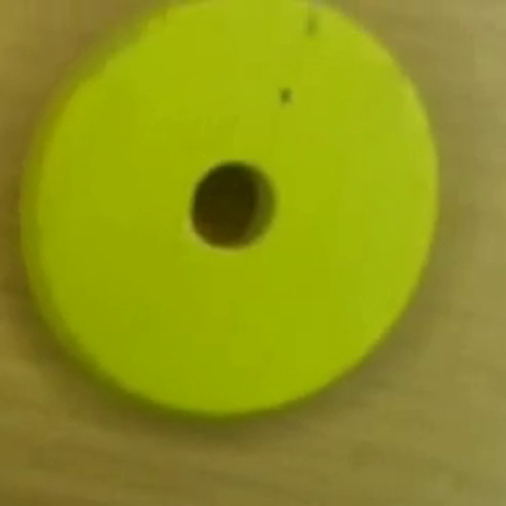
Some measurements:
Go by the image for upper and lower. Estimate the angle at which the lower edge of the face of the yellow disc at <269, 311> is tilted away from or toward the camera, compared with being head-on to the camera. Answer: 5° away
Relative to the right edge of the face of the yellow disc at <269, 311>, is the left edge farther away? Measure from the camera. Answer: No
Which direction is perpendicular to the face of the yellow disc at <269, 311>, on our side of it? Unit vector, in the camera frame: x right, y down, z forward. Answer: [0.16, 0.05, -0.99]
